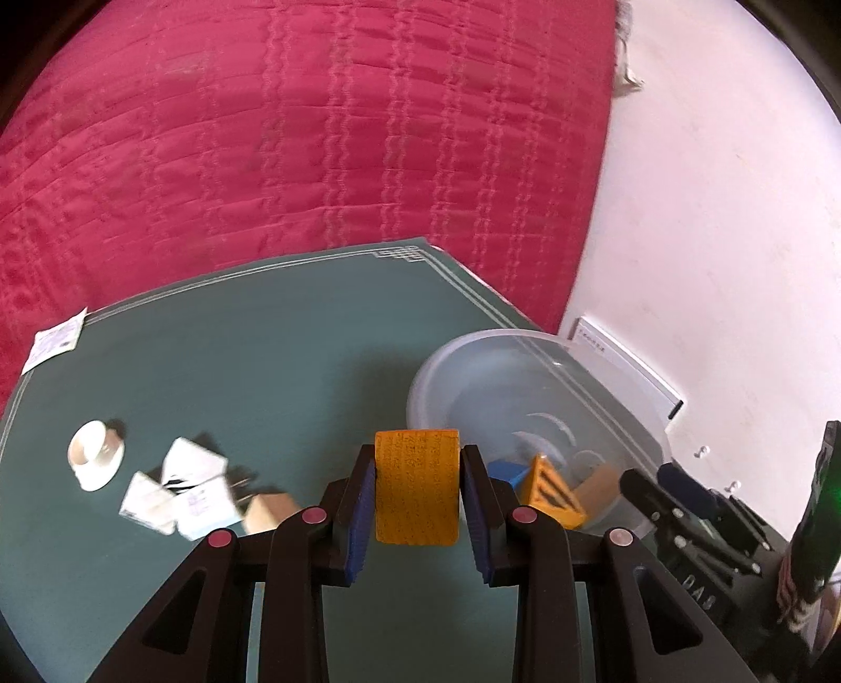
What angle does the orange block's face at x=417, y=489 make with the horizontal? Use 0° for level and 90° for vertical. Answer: 48 degrees
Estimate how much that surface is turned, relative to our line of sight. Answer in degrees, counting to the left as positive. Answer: 7
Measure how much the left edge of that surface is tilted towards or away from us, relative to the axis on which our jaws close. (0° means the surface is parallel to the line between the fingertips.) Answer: 6 degrees away from us
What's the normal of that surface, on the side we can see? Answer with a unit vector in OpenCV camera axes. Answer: (-0.11, -0.12, -0.99)
